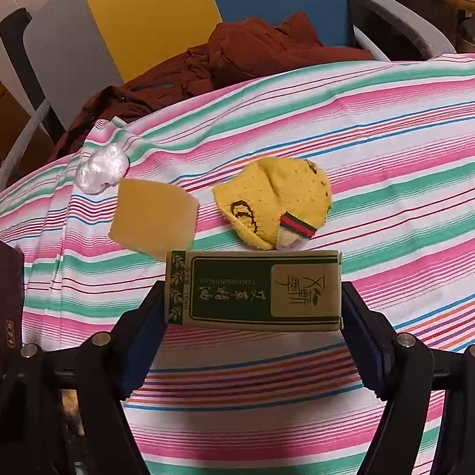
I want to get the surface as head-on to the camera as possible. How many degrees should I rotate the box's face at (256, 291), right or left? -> turn it right by 9°
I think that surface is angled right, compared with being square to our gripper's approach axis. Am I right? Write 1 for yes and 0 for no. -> 0
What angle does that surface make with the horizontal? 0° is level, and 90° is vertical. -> 14°
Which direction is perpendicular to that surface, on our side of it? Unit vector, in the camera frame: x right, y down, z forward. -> (-0.23, -0.21, -0.95)
